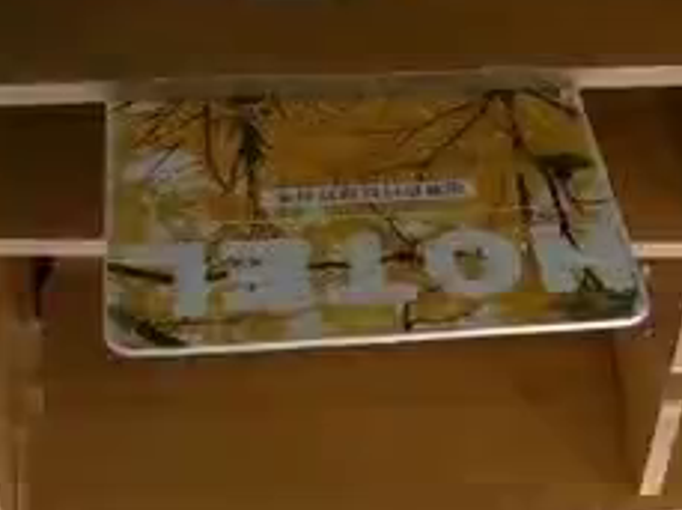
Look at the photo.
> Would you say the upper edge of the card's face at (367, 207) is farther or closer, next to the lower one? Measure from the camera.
farther
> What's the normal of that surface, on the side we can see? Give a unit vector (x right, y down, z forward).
x=-0.02, y=-0.76, z=-0.65
